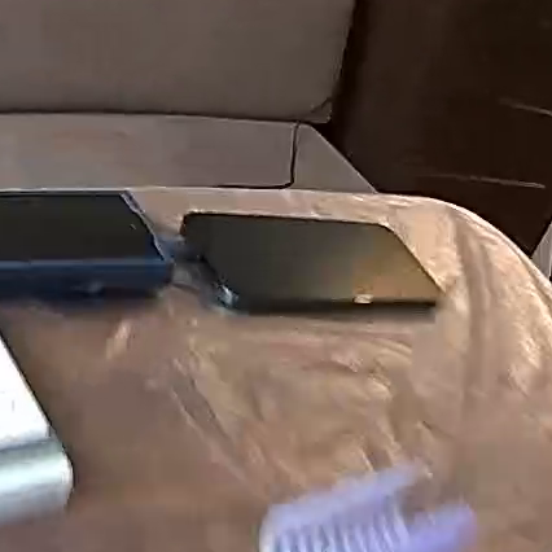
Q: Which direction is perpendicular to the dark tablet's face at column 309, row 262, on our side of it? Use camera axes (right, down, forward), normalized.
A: [0.34, -0.77, -0.53]
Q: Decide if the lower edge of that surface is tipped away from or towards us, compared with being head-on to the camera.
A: Towards.
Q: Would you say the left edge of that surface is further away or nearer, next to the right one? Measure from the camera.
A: Nearer.
